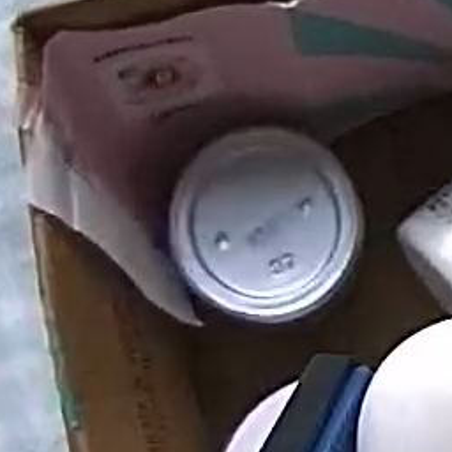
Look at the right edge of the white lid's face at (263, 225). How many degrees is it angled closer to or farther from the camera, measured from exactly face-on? closer by 6 degrees
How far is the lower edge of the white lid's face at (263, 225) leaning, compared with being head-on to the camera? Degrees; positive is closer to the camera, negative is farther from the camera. 11
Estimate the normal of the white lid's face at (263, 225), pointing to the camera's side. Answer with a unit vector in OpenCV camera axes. (-0.14, -0.20, -0.97)
